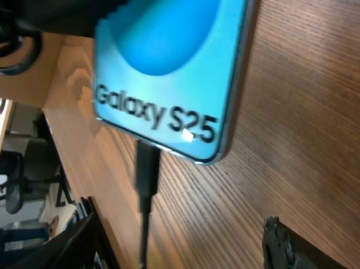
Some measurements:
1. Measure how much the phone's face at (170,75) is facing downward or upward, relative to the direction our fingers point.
Upward by 11°
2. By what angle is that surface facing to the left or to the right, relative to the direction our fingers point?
To the left by 39°
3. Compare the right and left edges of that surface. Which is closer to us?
The right edge
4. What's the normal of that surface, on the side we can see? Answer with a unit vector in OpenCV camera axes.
x=-0.63, y=0.17, z=-0.76
